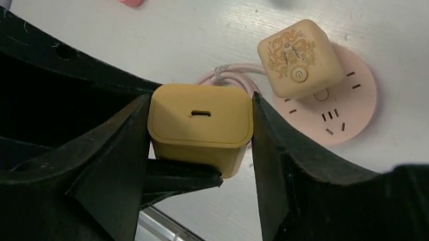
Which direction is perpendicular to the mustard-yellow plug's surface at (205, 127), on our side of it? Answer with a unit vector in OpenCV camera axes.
[0.06, -0.41, -0.91]
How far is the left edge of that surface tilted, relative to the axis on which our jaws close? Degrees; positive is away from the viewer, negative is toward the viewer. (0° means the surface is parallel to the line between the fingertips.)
-4
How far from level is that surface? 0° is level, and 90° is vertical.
41°
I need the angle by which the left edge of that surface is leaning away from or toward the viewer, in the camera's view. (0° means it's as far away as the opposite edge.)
2° toward
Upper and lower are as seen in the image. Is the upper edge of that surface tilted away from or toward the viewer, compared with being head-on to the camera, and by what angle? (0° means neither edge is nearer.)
23° away
